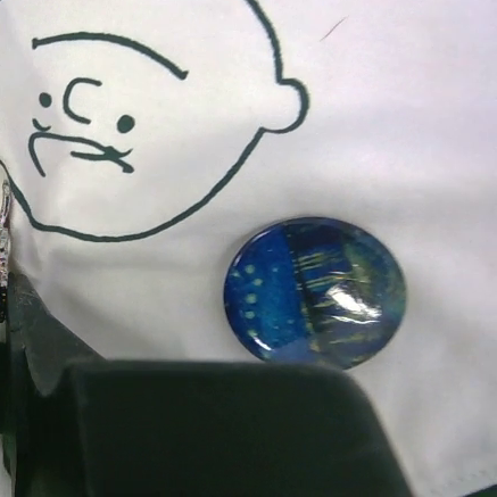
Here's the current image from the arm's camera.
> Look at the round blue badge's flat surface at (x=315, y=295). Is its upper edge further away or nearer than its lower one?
nearer
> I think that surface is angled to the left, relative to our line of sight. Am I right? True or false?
false
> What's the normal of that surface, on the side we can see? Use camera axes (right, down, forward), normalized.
(0.13, 0.12, -0.99)
